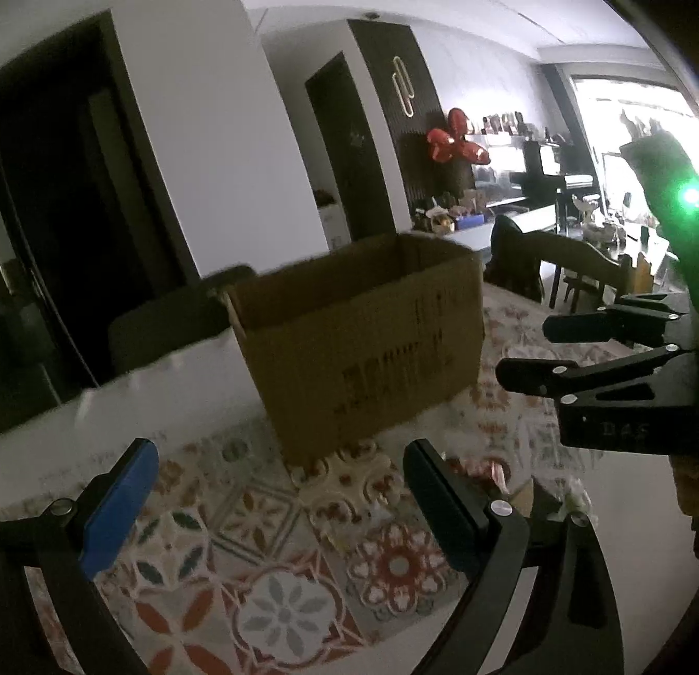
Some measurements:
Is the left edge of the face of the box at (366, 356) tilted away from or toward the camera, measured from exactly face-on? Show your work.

Normal (right, down, forward): [0.41, 0.42, -0.81]
Result: toward the camera

